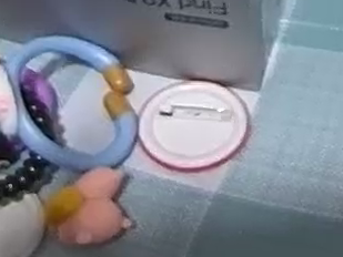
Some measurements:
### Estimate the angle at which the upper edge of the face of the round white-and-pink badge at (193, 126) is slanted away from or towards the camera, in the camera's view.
Away by 30°.

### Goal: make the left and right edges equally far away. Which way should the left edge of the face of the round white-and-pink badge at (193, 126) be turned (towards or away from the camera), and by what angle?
Turn it towards the camera by 9°.

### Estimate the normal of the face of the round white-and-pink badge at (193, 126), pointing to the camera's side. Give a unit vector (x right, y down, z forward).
[-0.16, -0.49, -0.86]

